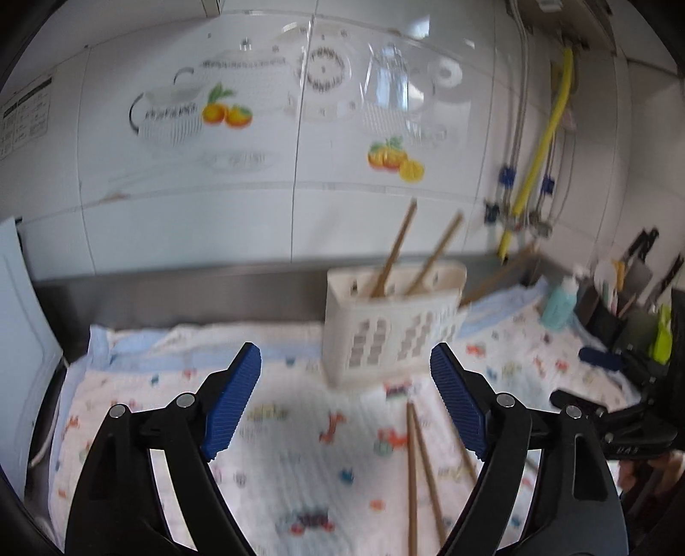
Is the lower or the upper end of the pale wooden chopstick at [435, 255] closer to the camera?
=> the upper end
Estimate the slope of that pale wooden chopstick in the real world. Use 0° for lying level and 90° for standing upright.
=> 70 deg
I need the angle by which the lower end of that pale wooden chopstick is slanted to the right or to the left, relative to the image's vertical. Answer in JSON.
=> {"direction": "left", "degrees": 34}
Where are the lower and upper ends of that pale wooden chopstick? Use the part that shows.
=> [406, 296] and [463, 213]
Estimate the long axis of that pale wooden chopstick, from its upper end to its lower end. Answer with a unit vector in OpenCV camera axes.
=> (-0.43, 0.77, 0.47)
